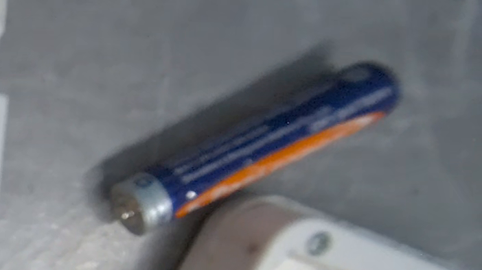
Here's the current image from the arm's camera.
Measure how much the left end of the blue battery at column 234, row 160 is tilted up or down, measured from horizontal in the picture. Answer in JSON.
{"direction": "down", "degrees": 26}
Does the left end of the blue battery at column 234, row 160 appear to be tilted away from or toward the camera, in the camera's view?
toward
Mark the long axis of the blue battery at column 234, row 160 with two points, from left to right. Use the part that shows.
column 117, row 217 and column 396, row 79
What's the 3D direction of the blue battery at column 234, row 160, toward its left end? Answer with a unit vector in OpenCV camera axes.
x=-0.72, y=0.38, z=-0.58
